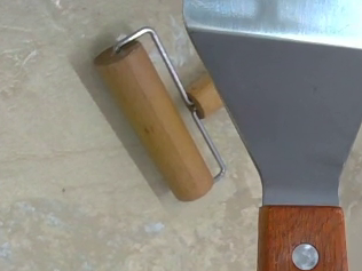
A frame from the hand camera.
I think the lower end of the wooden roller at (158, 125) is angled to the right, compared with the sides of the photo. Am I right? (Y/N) Y
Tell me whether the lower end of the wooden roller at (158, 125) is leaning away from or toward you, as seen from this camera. Away
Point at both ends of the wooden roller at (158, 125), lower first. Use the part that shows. (199, 197) and (114, 46)
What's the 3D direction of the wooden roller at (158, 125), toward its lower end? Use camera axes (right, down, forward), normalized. (0.41, 0.80, 0.43)
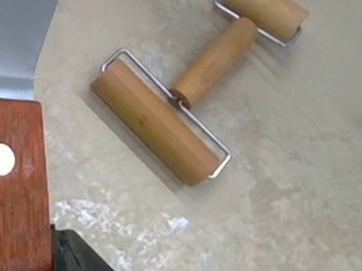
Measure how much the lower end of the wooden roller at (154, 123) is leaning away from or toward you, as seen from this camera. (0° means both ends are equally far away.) 6 deg away
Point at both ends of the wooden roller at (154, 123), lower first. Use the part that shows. (208, 177) and (103, 71)
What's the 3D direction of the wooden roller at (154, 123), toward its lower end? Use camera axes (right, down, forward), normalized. (0.68, 0.72, 0.14)
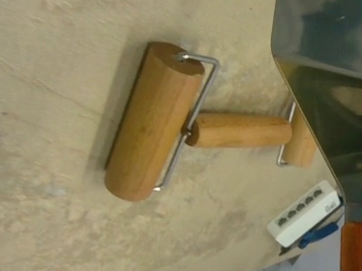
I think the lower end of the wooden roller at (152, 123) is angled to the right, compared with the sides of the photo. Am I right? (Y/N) N
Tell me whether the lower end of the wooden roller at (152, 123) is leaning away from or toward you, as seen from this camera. Away
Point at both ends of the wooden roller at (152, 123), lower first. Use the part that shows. (122, 198) and (182, 48)
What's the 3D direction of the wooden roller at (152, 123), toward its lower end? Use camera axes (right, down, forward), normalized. (-0.34, 0.76, 0.56)
